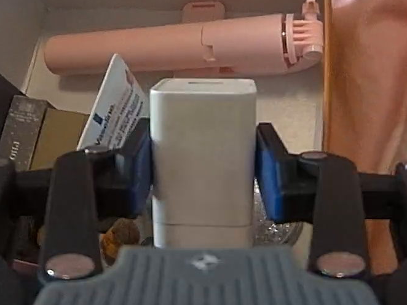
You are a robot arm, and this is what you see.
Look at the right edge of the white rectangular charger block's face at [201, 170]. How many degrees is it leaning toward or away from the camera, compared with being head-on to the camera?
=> toward the camera by 3 deg
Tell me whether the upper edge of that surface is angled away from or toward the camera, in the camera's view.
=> toward the camera
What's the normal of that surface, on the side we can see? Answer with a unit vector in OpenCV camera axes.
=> [-0.05, 0.25, -0.97]
